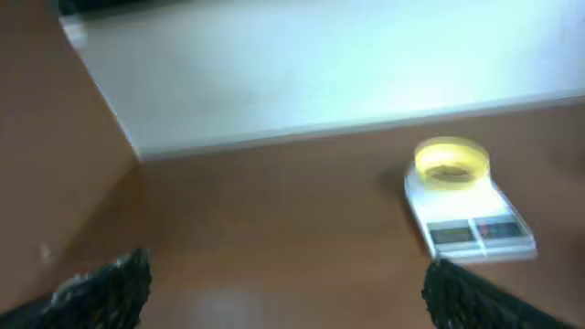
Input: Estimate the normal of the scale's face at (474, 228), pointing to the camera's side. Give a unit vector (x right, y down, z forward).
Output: x=-0.16, y=-0.73, z=-0.67
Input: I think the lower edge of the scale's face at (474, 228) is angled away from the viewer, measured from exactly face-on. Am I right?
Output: No
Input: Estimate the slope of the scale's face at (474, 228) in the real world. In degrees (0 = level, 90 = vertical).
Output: 8°
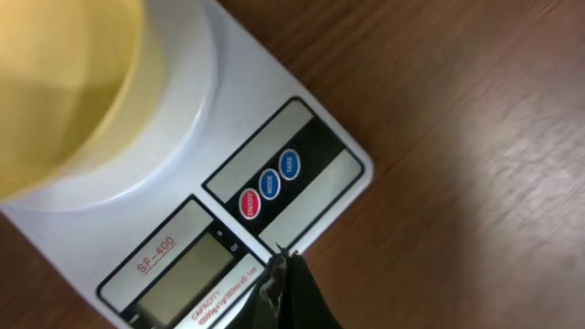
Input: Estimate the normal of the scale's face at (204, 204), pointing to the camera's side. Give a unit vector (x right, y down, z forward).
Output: x=0.08, y=-0.02, z=-1.00
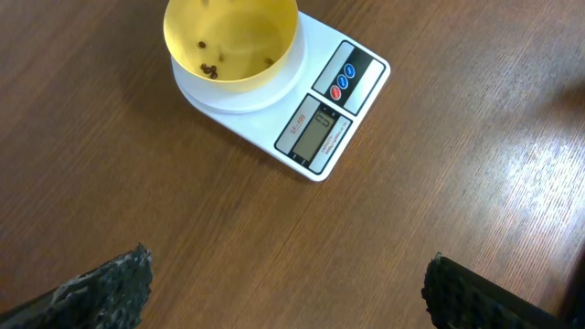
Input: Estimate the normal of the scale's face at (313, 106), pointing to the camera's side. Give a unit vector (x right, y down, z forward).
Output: x=0.05, y=-0.15, z=-0.99
